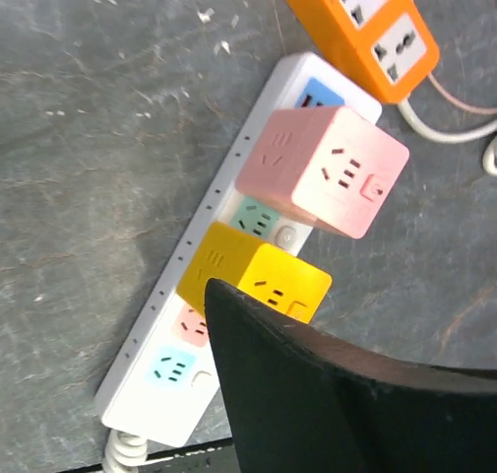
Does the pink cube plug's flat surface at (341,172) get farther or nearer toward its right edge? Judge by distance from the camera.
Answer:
farther
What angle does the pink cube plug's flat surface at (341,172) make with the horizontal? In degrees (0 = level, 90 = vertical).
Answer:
2°
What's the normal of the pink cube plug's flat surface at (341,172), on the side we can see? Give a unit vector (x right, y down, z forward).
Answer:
[0.53, 0.23, -0.82]
